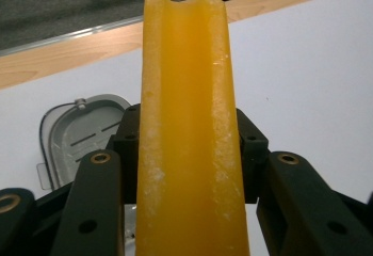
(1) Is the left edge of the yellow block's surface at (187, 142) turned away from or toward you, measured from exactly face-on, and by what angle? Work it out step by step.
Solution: Normal (right, down, forward): (0.05, -0.28, -0.96)
Result: 3° toward
